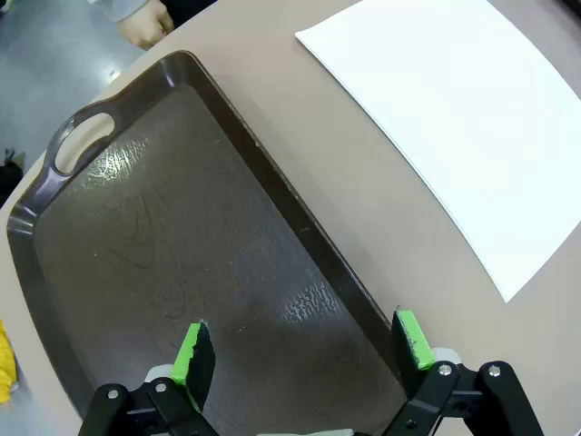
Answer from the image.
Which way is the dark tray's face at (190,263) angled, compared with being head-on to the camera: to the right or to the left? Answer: left
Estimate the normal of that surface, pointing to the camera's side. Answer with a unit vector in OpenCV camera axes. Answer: (-0.15, -0.15, -0.98)
